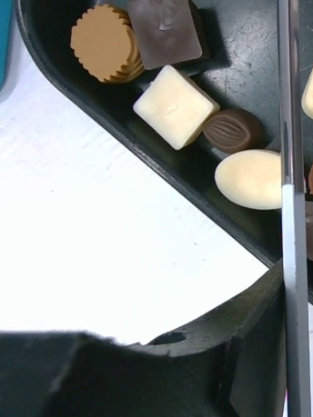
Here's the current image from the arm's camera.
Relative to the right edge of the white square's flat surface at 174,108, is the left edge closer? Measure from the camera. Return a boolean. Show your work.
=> Normal (right, down, forward): [-0.50, 0.22, -0.84]
Result: False
